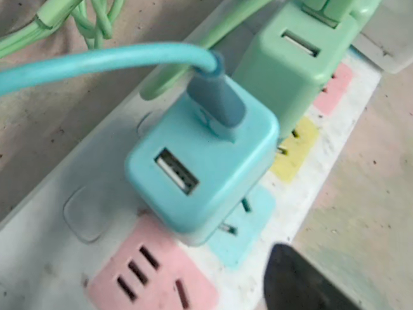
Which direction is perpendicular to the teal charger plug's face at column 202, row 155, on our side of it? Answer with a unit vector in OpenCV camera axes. [0.06, -0.27, -0.96]
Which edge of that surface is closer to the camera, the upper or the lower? Lower
